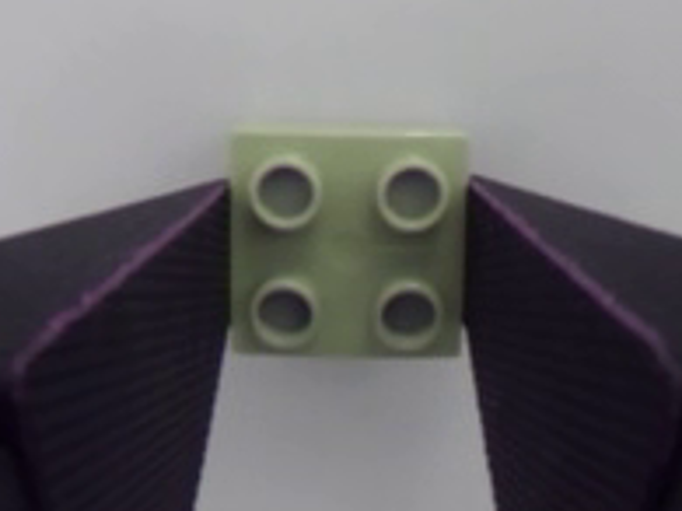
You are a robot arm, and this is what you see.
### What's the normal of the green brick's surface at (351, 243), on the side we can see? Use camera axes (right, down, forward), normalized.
(-0.02, 0.20, -0.98)

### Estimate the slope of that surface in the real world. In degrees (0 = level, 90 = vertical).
3 degrees

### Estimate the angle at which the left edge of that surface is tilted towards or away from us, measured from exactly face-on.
away from us by 1 degree

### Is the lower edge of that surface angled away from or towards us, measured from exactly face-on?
away from us

